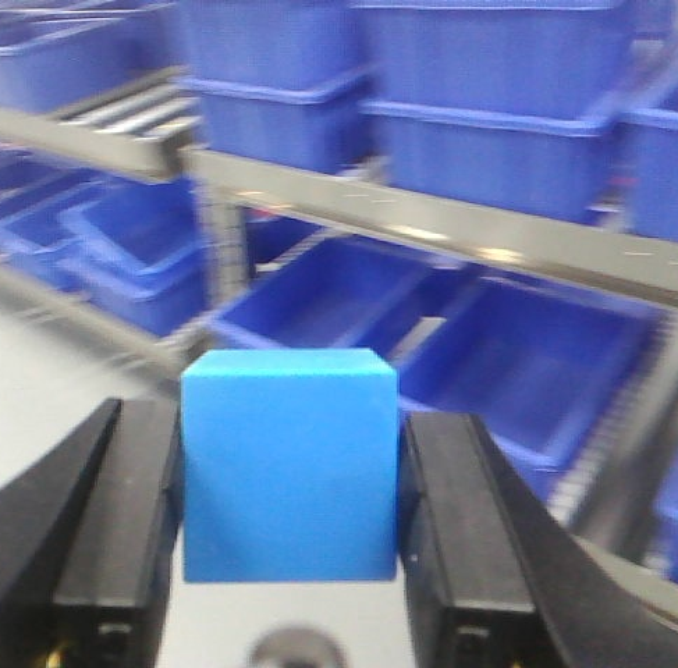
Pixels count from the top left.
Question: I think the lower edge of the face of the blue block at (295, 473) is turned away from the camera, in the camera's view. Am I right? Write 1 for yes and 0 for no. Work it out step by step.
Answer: Normal (right, down, forward): (0.07, 0.28, -0.96)
Result: 1

